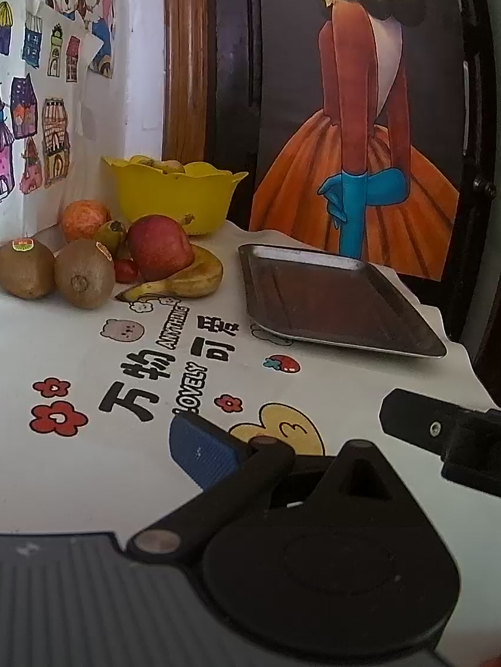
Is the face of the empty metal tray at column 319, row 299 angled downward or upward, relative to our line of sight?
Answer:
Upward
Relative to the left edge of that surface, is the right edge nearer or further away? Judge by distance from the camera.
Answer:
Further away
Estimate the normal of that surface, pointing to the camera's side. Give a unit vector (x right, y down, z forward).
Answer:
[0.18, -0.89, -0.42]
